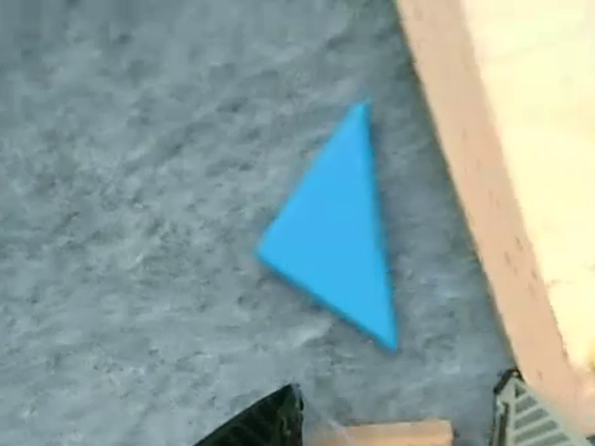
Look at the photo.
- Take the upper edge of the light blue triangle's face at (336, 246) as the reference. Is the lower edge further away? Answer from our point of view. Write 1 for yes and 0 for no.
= 1
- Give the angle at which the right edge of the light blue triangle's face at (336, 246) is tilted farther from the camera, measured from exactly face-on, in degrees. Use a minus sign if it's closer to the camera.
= -3
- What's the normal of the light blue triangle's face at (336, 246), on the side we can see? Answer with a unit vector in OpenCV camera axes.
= (-0.11, 0.13, -0.99)
